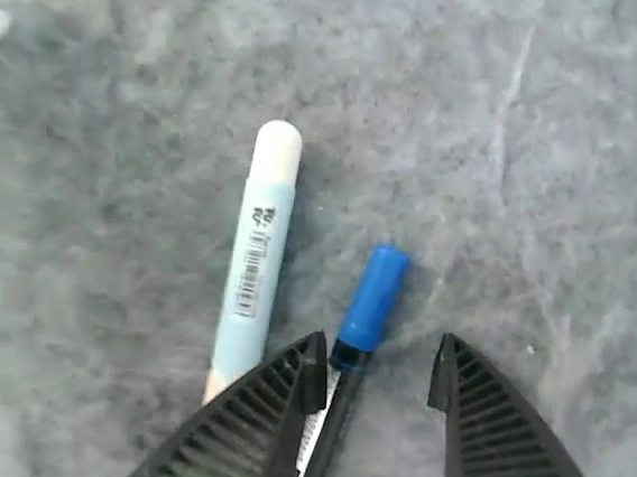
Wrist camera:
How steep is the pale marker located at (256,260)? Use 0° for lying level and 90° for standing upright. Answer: 1 degree
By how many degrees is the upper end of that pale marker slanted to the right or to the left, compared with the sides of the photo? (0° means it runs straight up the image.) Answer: right by 12 degrees
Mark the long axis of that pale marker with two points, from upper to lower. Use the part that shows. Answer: (285,121) and (225,401)
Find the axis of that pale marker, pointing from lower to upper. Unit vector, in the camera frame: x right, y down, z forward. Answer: [0.22, -0.98, -0.01]
